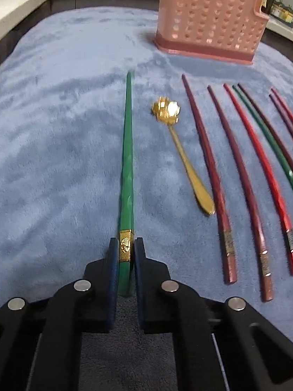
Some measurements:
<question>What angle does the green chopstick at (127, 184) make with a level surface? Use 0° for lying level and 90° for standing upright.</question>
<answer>4 deg.</answer>
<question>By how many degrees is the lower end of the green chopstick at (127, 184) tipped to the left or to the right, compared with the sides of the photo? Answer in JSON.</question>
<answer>{"direction": "left", "degrees": 1}</answer>
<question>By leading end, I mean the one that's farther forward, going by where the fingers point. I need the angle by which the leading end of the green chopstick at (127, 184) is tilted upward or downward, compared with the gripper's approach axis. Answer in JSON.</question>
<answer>{"direction": "up", "degrees": 42}</answer>
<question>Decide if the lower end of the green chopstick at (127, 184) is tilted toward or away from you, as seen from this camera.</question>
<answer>Toward.</answer>
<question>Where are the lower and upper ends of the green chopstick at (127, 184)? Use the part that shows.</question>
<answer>(125, 296) and (128, 71)</answer>
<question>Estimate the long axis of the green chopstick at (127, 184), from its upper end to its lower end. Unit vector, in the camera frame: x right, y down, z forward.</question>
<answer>(0.03, 0.86, -0.50)</answer>
